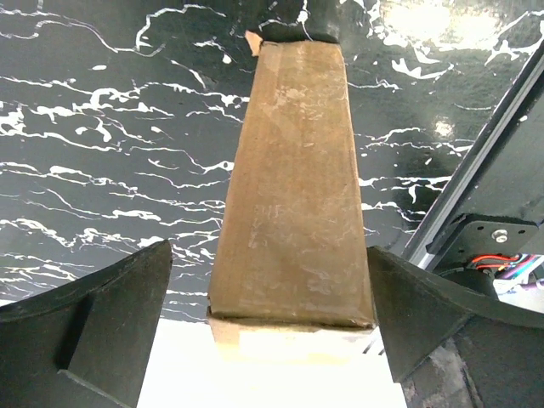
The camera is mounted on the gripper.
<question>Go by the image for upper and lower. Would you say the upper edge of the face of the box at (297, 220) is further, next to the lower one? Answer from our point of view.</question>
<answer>Yep</answer>
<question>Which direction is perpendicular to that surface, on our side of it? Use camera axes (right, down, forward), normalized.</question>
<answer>(0.02, -0.65, -0.76)</answer>
